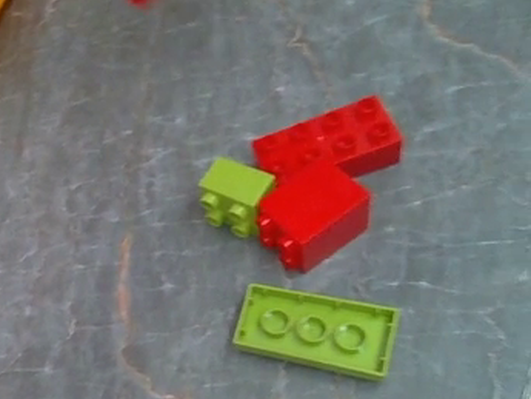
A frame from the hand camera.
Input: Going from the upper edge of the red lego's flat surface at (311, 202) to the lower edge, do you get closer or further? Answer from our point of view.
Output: Closer.
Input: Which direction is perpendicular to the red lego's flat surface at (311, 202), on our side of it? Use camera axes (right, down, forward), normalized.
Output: (-0.09, -0.51, -0.86)
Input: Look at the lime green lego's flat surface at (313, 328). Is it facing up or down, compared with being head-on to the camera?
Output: Up.
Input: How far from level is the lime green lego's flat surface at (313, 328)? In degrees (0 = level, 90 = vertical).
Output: 2°.
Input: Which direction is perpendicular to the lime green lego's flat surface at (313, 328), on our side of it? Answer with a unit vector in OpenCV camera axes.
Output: (-0.07, -0.53, -0.84)
